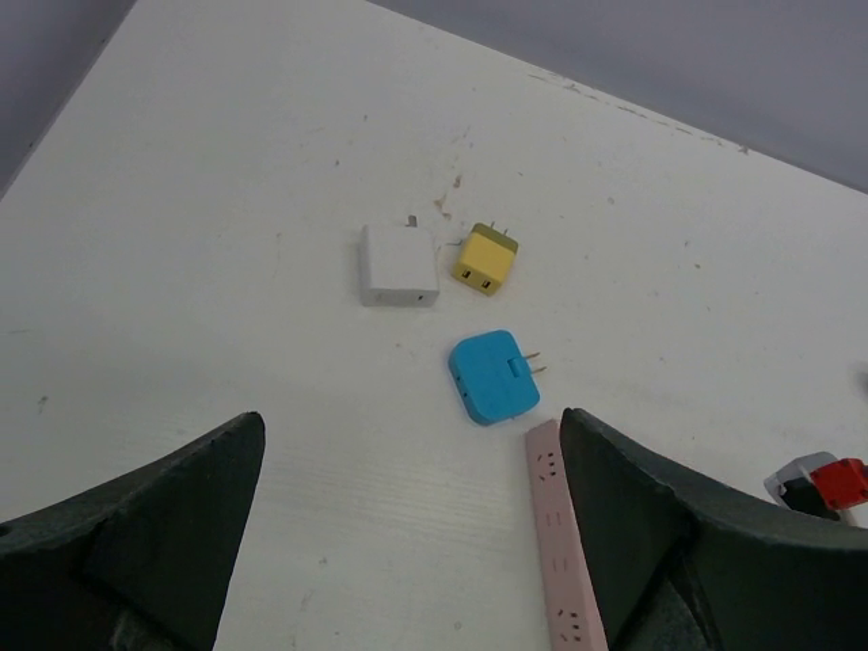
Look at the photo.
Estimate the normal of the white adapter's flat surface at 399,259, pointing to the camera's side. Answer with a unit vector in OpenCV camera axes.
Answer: (0.27, -0.43, -0.86)
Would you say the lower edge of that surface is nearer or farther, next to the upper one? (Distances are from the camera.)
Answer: nearer
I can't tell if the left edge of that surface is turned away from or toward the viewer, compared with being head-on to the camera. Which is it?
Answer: toward the viewer
